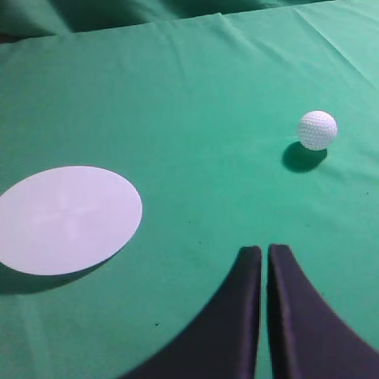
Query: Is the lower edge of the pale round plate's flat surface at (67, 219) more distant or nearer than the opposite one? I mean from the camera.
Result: nearer
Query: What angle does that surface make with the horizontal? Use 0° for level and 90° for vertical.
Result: 6°
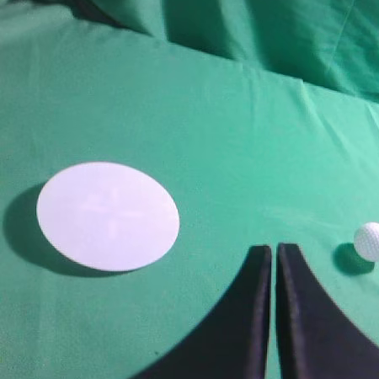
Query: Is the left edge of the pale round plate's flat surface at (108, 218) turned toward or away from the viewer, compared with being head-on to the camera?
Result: toward
